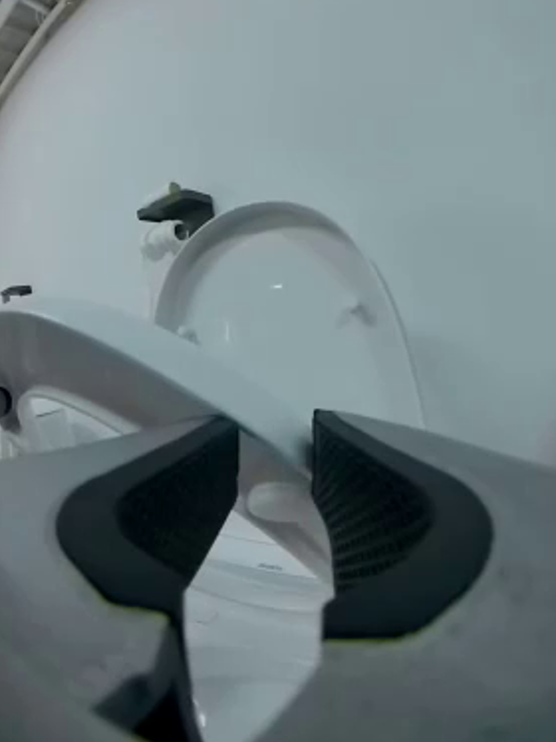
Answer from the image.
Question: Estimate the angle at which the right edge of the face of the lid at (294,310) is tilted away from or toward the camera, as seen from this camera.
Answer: 21 deg toward

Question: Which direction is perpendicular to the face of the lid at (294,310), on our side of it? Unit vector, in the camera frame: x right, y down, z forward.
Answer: x=-0.41, y=0.15, z=-0.90

